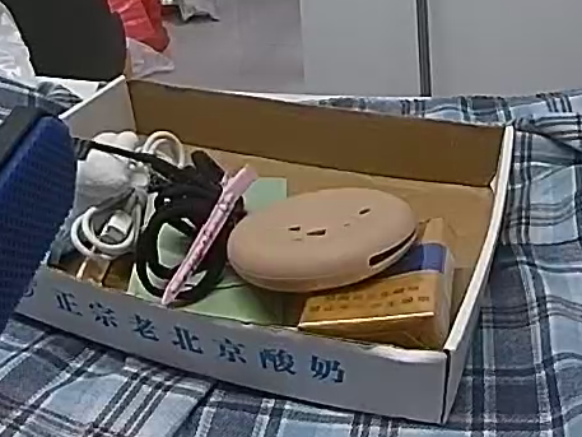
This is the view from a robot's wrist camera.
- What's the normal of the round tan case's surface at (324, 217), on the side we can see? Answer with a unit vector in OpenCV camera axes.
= x=-0.18, y=-0.89, z=-0.41
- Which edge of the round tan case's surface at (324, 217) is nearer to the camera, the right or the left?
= right
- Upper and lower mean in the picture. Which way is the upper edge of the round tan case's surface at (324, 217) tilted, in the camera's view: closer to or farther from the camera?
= farther
